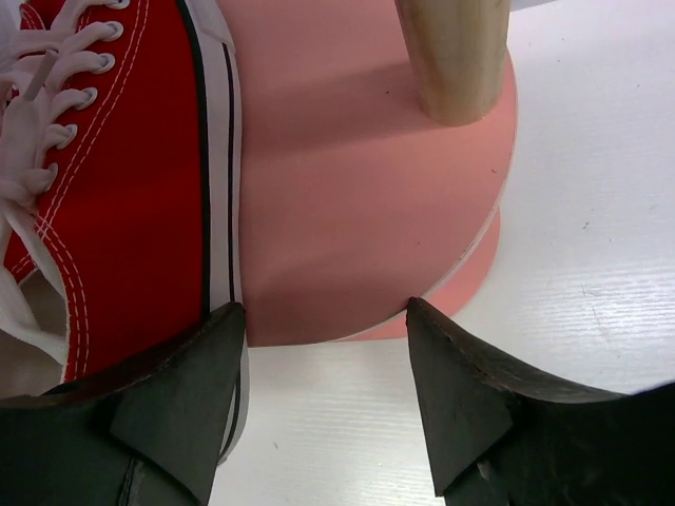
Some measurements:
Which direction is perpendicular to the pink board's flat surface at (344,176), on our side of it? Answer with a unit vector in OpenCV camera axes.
(-0.21, -0.13, -0.97)
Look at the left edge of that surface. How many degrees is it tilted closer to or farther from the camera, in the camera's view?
12 deg farther
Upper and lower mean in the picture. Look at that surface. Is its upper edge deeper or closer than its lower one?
deeper
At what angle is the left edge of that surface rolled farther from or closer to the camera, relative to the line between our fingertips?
12 deg farther
